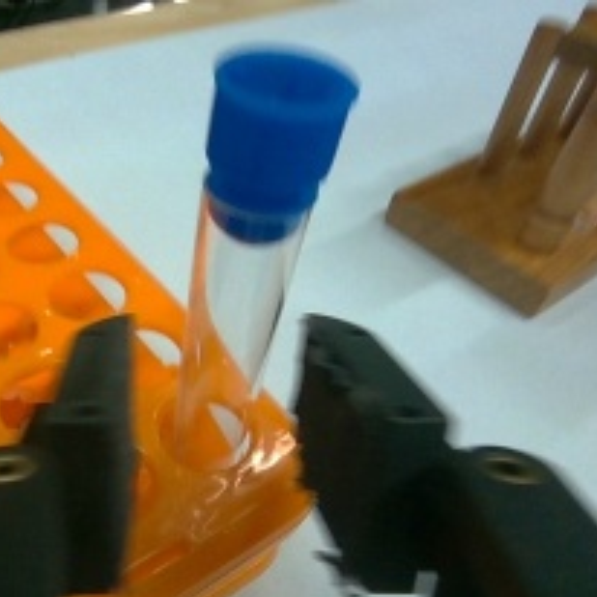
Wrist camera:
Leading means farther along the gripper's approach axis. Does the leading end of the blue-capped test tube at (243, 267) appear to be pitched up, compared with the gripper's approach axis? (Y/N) N
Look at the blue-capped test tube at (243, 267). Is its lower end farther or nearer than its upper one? Farther
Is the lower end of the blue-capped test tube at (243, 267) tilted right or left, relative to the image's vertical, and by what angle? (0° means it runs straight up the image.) 12 degrees left
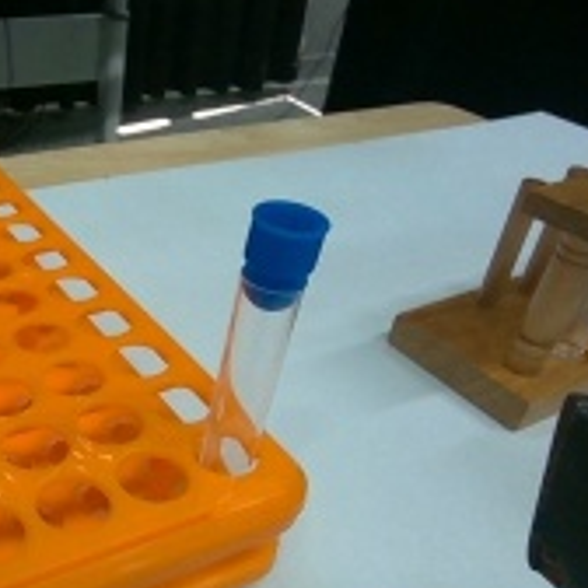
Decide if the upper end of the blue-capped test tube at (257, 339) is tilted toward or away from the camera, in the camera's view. Toward
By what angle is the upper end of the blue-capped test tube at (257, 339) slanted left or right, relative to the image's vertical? 15 degrees right
